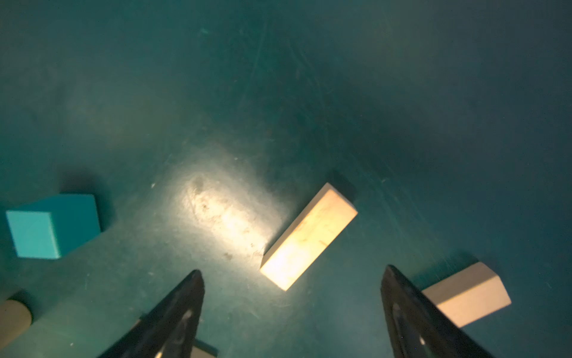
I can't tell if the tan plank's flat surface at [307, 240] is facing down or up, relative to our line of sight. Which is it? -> down
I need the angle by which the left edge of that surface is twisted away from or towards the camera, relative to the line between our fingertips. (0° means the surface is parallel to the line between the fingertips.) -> 3 deg away from the camera
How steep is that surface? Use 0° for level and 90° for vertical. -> 1 deg
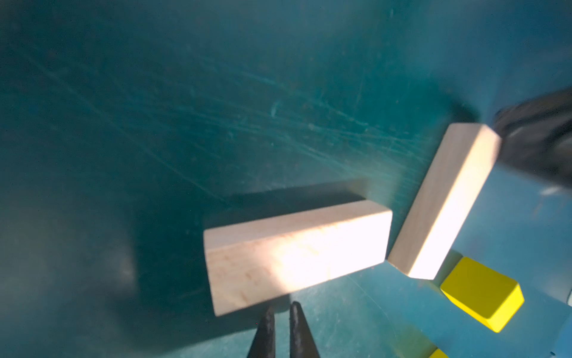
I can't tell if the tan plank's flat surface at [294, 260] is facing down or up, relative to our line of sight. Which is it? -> down
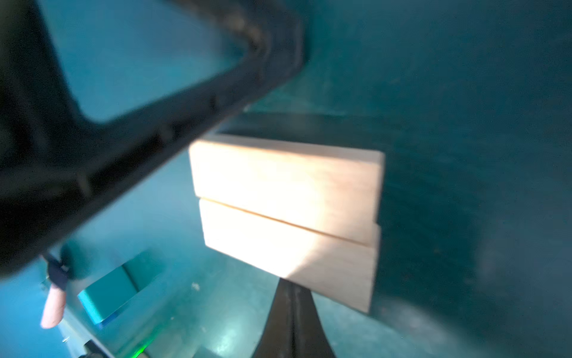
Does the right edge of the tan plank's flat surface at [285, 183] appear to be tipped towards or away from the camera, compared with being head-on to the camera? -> towards the camera
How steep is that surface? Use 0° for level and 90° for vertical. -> 2 deg
